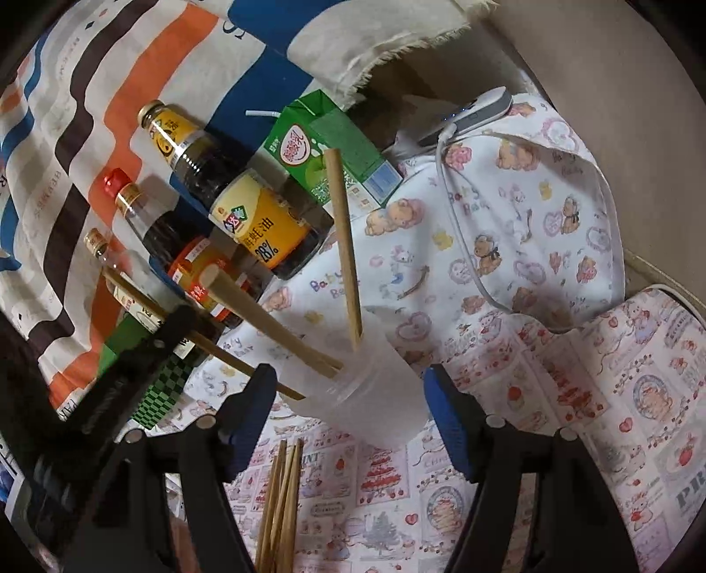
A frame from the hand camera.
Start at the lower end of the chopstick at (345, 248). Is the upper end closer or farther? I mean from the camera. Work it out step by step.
Ends: upper (332, 148); lower (358, 349)
Axis, lower to upper (right, down, forward): [-0.11, -0.84, -0.53]
Result: closer
